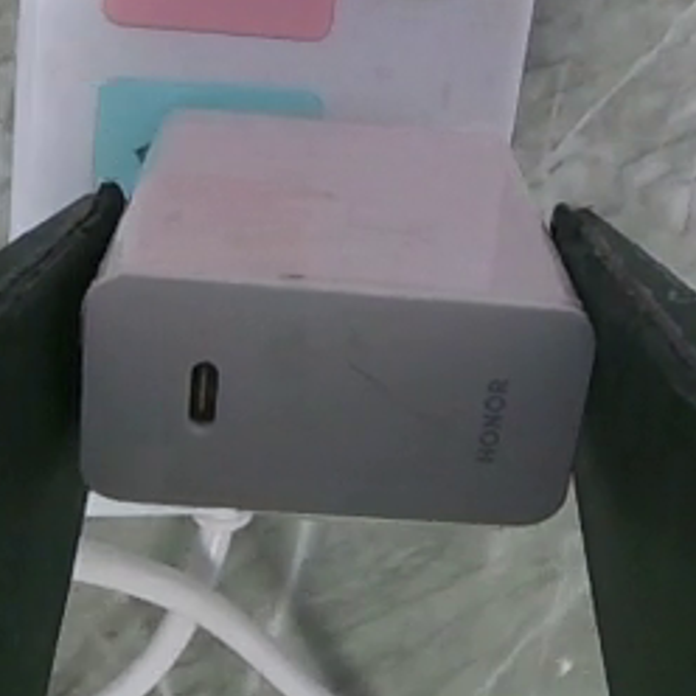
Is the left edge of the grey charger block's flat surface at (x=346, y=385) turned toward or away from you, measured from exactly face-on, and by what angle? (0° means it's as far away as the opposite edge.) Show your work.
Normal (right, down, forward): [0.04, 0.42, -0.91]
Result: 2° toward
